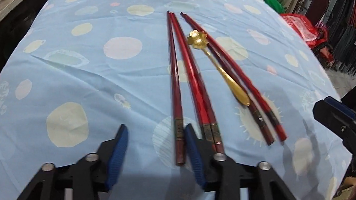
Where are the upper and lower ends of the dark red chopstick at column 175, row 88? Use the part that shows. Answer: column 167, row 11 and column 180, row 165
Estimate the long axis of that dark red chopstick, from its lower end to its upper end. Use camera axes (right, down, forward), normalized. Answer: [-0.07, -0.85, 0.52]
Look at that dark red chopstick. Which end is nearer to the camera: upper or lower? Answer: the lower end
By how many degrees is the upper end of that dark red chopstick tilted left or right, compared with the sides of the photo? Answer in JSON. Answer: {"direction": "left", "degrees": 5}
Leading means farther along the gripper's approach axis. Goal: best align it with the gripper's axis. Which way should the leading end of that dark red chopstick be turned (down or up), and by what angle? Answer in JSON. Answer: {"turn": "down", "degrees": 38}
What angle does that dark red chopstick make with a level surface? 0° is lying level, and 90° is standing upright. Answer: 1 degree
